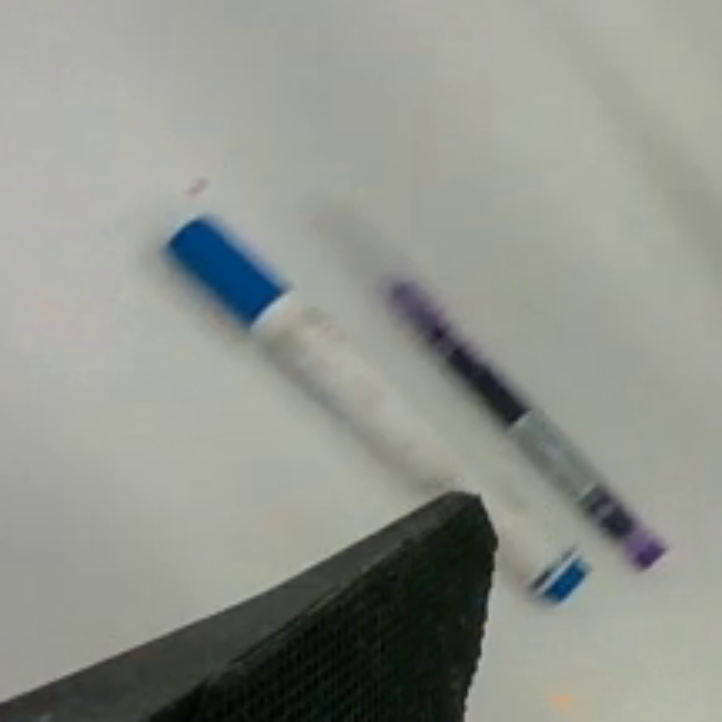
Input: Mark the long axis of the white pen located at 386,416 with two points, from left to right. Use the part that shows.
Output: 178,233 and 577,585
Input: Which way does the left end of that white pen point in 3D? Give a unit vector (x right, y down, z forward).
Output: x=-0.72, y=-0.68, z=0.15
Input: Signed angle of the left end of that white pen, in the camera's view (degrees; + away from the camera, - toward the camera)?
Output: 6
